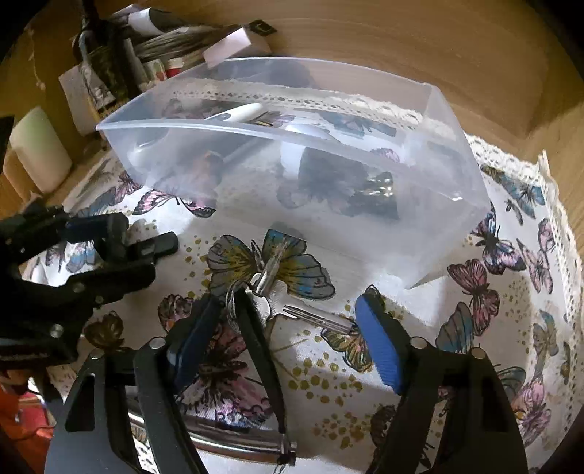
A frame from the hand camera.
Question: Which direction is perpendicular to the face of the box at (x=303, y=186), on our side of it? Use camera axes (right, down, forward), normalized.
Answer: [-0.40, 0.80, -0.45]

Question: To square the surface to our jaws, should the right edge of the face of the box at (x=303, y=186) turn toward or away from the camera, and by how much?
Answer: turn it away from the camera by 24 degrees

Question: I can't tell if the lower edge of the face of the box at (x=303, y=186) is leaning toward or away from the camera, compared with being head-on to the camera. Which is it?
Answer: away

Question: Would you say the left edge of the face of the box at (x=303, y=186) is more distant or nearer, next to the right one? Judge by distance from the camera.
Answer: more distant

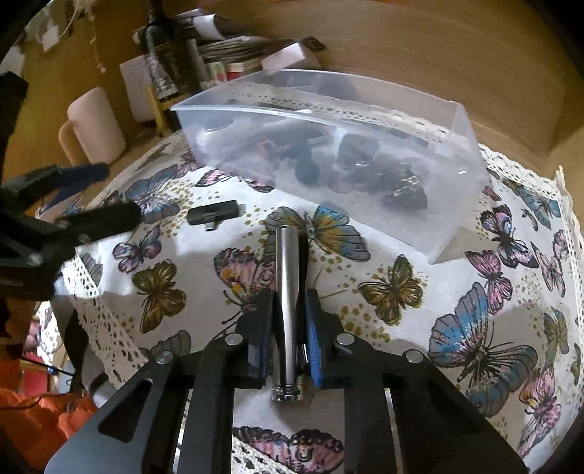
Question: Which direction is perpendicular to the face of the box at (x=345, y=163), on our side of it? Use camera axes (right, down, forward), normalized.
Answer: [-0.54, 0.72, -0.44]

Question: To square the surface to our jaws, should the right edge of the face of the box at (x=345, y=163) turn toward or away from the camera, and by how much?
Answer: turn it away from the camera by 33 degrees

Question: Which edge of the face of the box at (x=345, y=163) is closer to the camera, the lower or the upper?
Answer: upper

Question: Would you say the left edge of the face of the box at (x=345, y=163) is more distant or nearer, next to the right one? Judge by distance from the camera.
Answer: more distant

